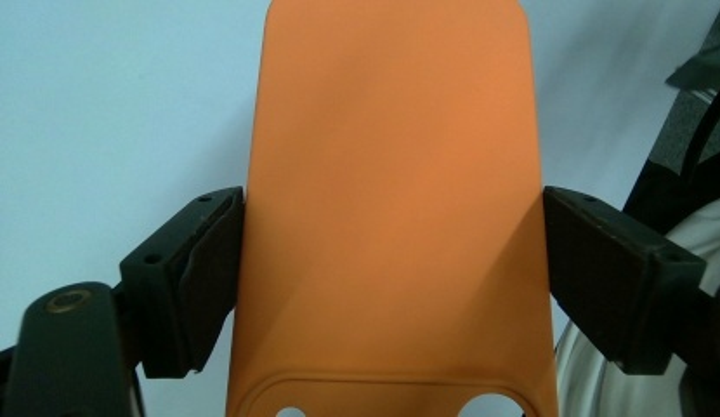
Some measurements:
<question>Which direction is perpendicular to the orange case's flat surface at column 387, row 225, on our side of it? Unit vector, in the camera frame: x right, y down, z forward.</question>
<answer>(0.01, -0.22, -0.98)</answer>
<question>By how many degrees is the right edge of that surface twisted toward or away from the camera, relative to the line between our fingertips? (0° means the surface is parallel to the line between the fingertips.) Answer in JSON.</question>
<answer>{"direction": "away", "degrees": 2}</answer>
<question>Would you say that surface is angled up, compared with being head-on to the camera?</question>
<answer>yes</answer>
